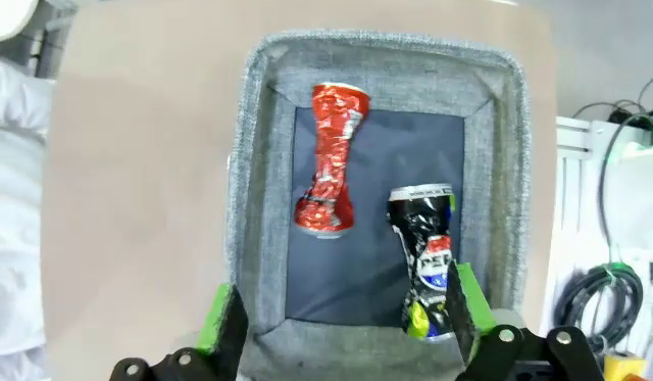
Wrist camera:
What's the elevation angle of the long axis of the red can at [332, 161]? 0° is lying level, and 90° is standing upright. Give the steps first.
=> Ends: upper [345, 84]; lower [319, 237]
Axis, lower to upper (right, down, forward): x=0.16, y=-0.99, z=0.01
Up: x=-0.08, y=-0.05, z=-1.00
Result: 2 degrees.
